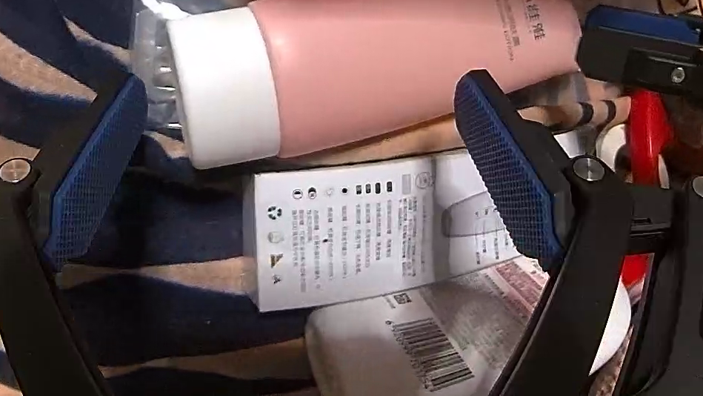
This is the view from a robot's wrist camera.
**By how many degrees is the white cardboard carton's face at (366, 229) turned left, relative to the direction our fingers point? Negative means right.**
-19

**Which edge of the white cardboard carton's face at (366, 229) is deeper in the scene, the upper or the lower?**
Lower

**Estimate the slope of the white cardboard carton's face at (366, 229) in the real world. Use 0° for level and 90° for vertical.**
2°

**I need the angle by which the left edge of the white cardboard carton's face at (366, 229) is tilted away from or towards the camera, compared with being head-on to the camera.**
25° towards

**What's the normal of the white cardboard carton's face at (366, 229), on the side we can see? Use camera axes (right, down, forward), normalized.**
[0.38, 0.16, -0.91]

